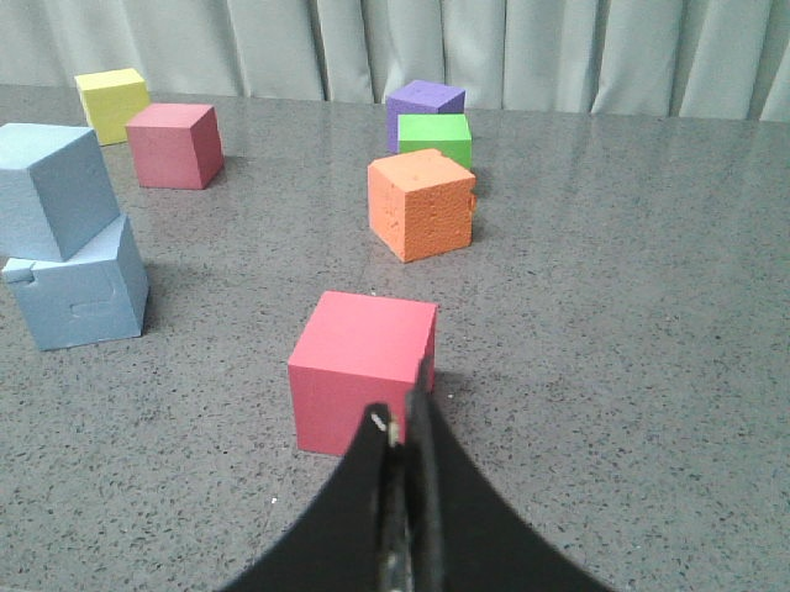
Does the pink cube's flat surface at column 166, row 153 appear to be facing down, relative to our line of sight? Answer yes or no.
yes
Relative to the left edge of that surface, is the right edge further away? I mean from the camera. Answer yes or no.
no
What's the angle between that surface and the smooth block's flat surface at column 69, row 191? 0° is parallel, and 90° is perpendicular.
84 degrees
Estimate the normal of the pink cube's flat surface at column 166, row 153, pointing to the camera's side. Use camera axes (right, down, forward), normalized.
(-0.09, 0.59, -0.81)
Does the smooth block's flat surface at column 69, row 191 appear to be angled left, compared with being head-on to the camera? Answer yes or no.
no
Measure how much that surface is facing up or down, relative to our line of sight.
down by 1 degree
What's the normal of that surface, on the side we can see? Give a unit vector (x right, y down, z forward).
(0.98, 0.07, -0.19)
